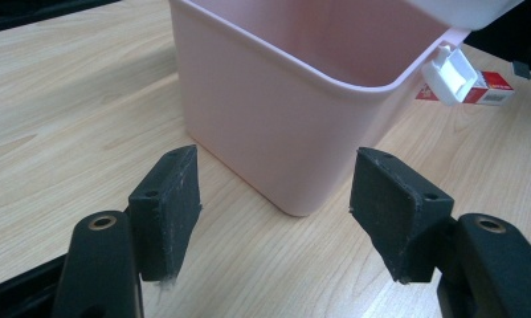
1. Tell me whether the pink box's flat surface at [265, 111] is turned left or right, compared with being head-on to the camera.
Left
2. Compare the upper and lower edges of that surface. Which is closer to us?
Upper
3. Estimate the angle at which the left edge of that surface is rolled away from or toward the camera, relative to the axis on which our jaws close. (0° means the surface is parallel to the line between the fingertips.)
Away by 41°
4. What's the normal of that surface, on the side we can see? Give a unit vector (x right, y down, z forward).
(-0.64, 0.55, -0.54)
